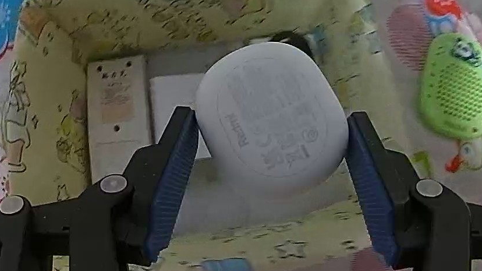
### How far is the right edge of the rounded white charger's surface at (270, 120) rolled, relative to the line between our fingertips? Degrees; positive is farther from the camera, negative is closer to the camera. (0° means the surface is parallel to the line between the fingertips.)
-2

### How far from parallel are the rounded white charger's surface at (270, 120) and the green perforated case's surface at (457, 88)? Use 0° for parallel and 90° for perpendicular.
5 deg.

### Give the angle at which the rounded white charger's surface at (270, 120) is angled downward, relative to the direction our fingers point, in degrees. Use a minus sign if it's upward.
-40

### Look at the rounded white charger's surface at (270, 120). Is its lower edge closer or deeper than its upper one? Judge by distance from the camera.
Closer.

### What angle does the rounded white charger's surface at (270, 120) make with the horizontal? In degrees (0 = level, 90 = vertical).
5 deg.

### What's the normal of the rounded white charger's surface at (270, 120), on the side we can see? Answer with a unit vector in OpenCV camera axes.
x=-0.09, y=-0.12, z=-0.99

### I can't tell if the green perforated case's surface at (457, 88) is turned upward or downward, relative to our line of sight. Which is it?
Up.

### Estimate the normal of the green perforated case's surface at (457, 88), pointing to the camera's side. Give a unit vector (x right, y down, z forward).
x=0.00, y=-0.14, z=-0.99

